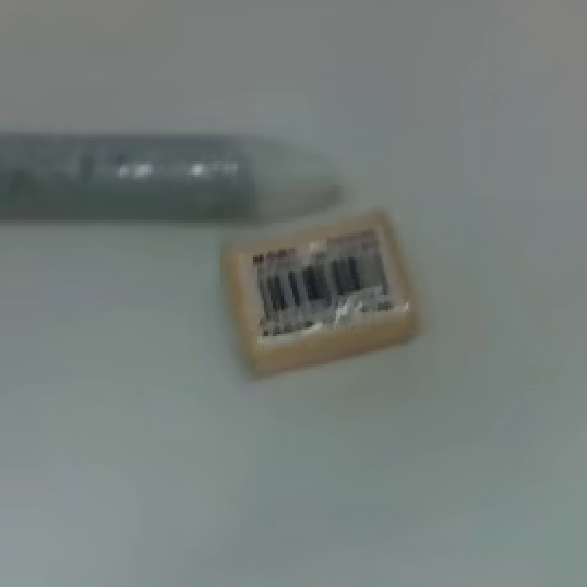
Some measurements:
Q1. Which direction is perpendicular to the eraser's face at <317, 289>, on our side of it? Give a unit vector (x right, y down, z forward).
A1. x=-0.02, y=-0.34, z=-0.94

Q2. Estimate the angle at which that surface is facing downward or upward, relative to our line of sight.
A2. 20° upward.

